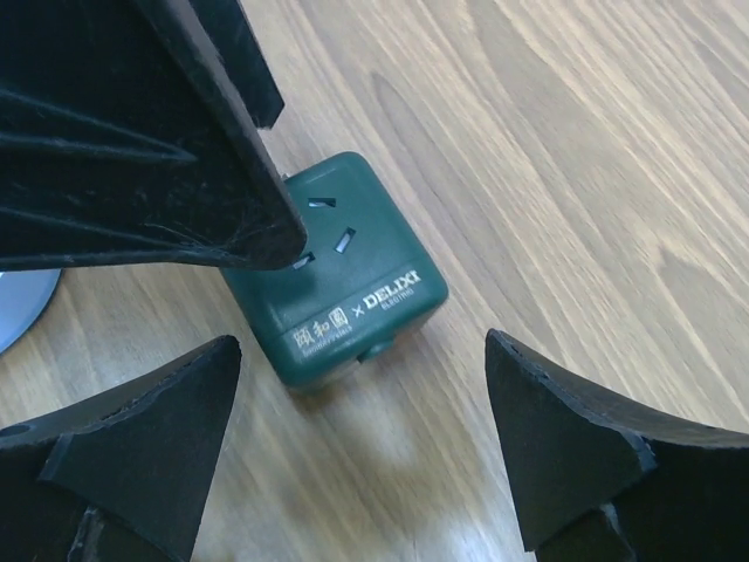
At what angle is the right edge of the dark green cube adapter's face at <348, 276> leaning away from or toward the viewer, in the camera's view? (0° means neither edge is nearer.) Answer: away from the viewer by 2°
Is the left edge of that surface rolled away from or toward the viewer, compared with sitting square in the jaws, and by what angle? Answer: toward the viewer by 6°
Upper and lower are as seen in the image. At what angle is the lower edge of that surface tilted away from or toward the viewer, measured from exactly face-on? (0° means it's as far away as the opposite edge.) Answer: toward the viewer by 17°
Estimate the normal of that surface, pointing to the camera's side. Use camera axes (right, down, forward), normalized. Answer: [0.08, -0.28, -0.96]
